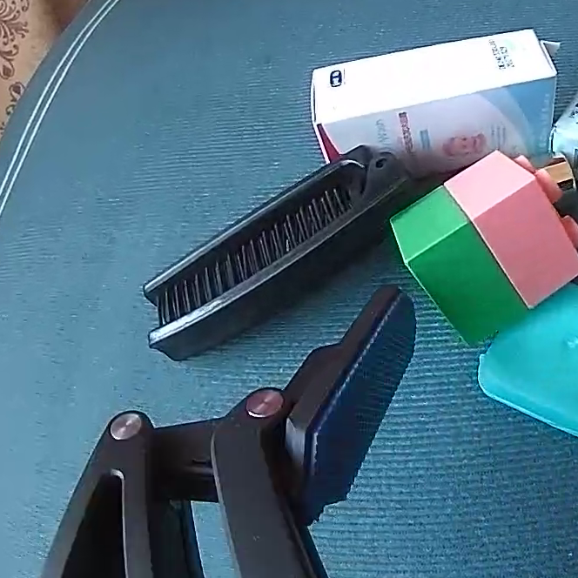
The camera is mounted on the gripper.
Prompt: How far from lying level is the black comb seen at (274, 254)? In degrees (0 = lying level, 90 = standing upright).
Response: 11 deg.

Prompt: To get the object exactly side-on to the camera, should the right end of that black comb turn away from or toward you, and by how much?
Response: Turn it away from me by 19 deg.

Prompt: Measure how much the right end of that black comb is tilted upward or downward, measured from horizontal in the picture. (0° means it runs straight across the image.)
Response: Up by 33 deg.

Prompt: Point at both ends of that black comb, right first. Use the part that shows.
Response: (408, 171) and (146, 339)

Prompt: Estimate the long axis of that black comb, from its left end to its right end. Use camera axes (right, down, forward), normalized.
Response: [0.81, -0.50, -0.32]

